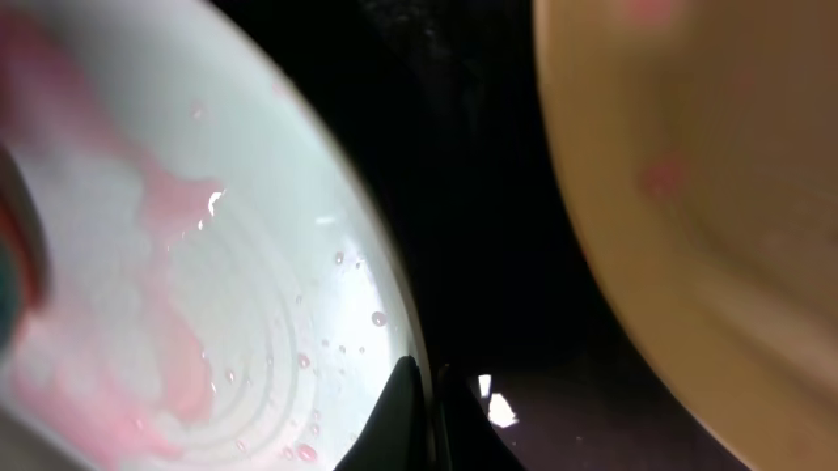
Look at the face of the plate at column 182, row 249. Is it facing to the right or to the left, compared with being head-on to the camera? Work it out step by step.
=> Normal (right, down, forward): (-0.29, 0.29, -0.91)
Result: left
